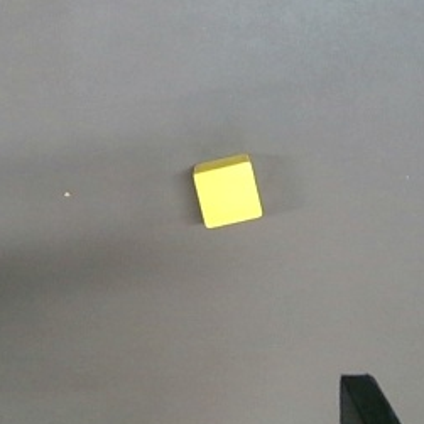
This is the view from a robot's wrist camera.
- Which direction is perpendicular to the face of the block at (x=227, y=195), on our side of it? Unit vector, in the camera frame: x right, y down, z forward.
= x=-0.06, y=0.23, z=-0.97
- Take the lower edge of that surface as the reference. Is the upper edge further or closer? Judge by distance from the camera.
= Closer.
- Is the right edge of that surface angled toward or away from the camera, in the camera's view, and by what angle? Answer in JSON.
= {"direction": "toward", "degrees": 2}
